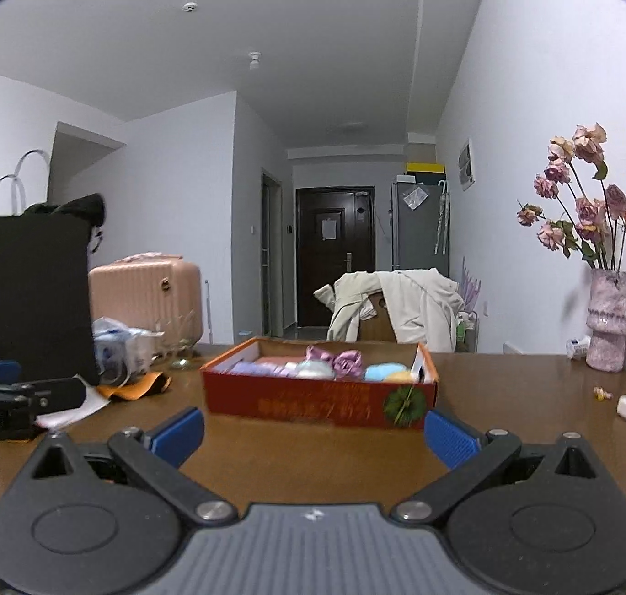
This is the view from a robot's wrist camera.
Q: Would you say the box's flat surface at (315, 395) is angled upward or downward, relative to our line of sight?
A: Downward.
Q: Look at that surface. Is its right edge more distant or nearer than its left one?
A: Nearer.
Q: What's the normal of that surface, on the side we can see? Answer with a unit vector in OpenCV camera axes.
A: x=-0.21, y=0.13, z=-0.97
